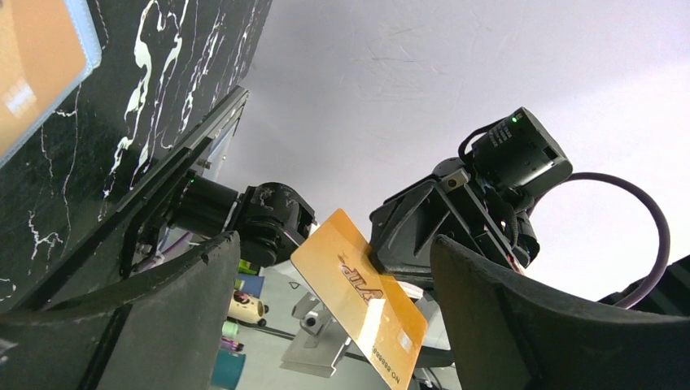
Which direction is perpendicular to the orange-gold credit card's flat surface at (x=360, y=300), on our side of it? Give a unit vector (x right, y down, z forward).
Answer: x=0.69, y=-0.45, z=-0.57
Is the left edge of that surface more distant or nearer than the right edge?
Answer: nearer
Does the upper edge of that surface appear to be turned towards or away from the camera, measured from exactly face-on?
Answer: away
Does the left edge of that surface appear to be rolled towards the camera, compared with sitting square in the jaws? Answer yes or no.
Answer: yes
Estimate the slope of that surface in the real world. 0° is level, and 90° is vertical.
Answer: 72 deg
